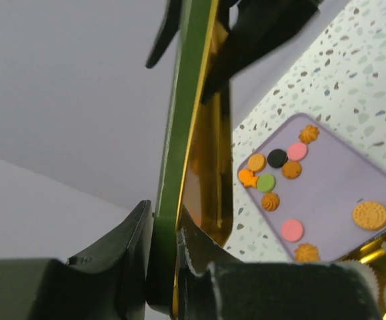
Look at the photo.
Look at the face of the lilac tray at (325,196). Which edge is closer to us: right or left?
The right edge

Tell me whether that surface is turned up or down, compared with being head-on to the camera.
Up

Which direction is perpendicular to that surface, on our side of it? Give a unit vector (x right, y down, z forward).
x=-0.69, y=-0.41, z=-0.60

